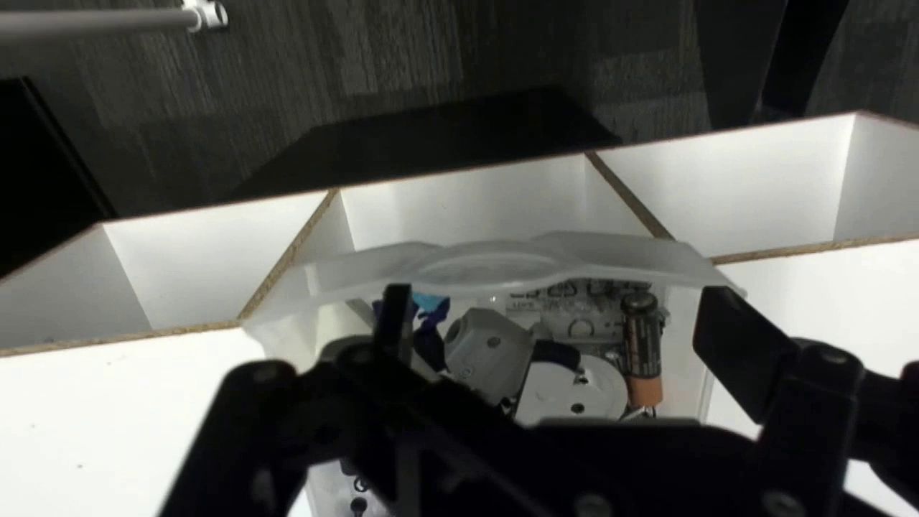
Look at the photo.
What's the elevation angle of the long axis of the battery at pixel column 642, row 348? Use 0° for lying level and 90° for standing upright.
5°
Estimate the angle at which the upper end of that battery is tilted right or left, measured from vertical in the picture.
2° left
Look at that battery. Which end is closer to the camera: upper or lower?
upper
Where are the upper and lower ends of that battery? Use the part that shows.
column 640, row 291 and column 644, row 407
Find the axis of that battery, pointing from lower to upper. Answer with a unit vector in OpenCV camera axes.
[-0.15, -0.93, -0.33]
